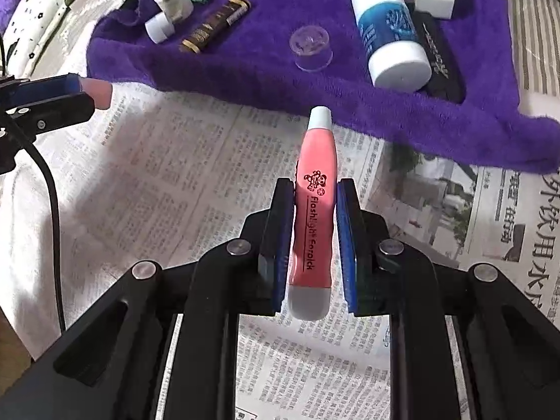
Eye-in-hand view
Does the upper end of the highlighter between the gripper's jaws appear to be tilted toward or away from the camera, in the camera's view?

Away.

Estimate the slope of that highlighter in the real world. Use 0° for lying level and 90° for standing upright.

1 deg.

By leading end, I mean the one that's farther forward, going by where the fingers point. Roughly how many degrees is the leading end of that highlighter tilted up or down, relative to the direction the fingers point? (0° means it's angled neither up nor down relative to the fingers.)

Up by 45 deg.

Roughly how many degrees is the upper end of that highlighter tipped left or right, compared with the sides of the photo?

Right by 4 deg.

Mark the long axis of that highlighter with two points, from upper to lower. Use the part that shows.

[322, 106] and [308, 320]

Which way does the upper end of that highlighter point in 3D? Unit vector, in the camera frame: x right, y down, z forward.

[0.10, -0.98, 0.18]

